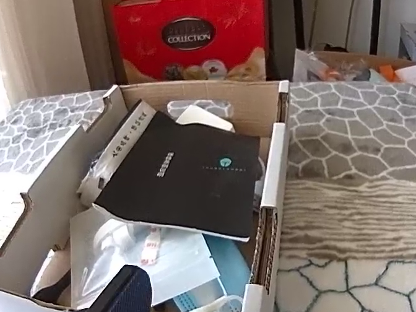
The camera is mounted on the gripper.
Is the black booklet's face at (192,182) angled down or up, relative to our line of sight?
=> Up
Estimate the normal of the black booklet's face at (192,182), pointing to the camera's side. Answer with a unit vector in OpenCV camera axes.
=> x=-0.04, y=-0.85, z=-0.52
